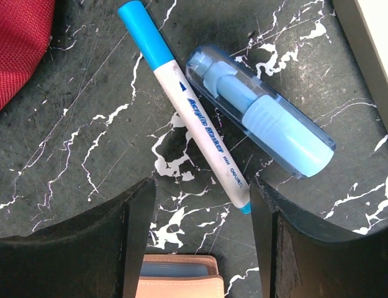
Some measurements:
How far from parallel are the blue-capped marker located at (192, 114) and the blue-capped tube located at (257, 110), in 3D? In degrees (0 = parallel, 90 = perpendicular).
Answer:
21 deg
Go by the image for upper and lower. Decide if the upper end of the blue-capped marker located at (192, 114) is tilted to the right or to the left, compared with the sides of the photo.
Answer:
left
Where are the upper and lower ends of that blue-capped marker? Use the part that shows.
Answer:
(126, 3) and (250, 211)
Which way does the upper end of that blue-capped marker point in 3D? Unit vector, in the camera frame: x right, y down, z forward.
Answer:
[-0.51, -0.84, -0.15]
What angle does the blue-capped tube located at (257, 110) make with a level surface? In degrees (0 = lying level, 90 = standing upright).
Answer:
8 deg
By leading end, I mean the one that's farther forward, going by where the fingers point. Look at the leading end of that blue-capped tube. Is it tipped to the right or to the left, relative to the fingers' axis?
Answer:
left
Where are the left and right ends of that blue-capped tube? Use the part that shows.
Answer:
(191, 54) and (324, 167)
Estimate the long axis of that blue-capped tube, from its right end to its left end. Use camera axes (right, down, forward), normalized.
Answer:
[-0.77, -0.64, 0.03]
